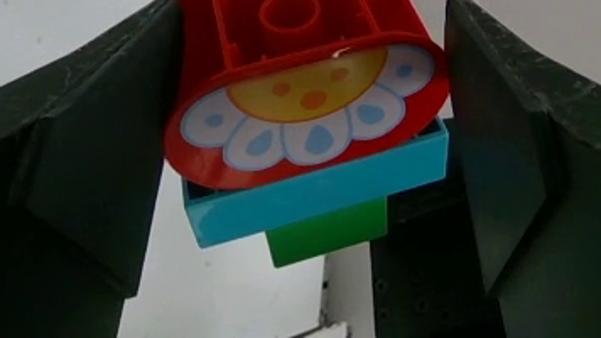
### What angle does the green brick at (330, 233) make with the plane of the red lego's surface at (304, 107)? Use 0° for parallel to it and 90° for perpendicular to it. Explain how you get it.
Ends: left (269, 251); right (390, 215)
Axis, right to left (right, down, forward): [-0.97, 0.25, -0.06]
Other normal: [0.24, 0.76, -0.60]
Result: 0 degrees

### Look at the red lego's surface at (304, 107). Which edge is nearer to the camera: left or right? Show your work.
Normal (right, down, forward): [0.24, 0.76, -0.60]
Result: Left

